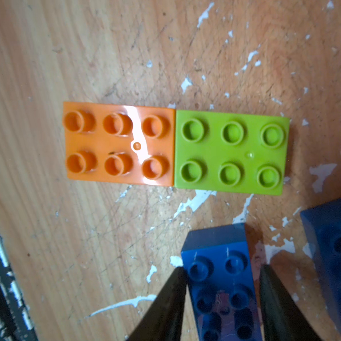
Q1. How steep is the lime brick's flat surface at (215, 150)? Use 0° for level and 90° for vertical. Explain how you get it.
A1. Normal (right, down, forward): (-0.27, 0.20, -0.94)
Up: (-0.29, 0.15, -0.94)
Result: 3 degrees

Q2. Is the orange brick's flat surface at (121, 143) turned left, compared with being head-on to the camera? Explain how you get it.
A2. Normal (right, down, forward): (-0.31, 0.18, -0.93)
Result: Yes

